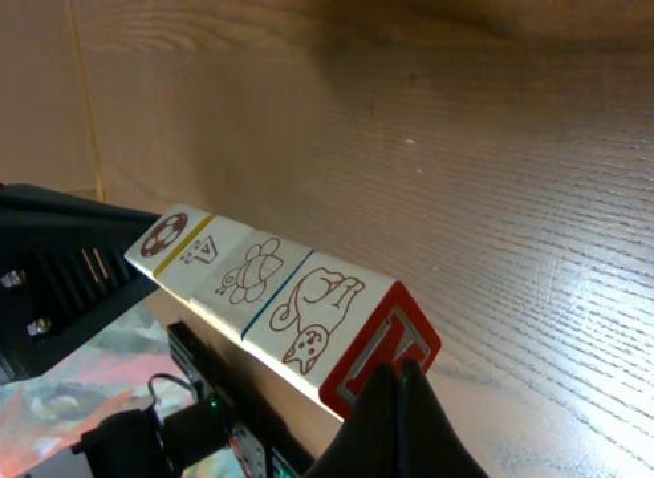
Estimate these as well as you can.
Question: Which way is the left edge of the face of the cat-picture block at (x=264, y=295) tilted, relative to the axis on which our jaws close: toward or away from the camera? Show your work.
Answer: Normal (right, down, forward): [-0.49, -0.61, -0.63]
Line between the fingertips: [0.99, 0.01, -0.14]
Result: away

